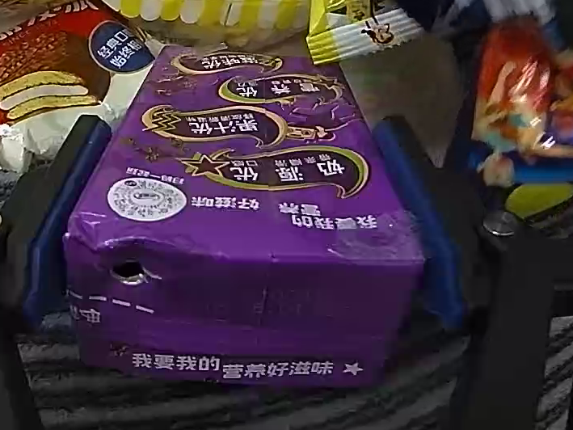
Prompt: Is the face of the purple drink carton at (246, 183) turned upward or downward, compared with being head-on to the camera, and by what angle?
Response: 56 deg upward

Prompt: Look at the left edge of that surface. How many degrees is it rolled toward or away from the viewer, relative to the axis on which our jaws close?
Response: 5 deg toward the viewer

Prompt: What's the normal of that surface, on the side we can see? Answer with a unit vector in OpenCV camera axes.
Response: [0.13, -0.79, -0.60]

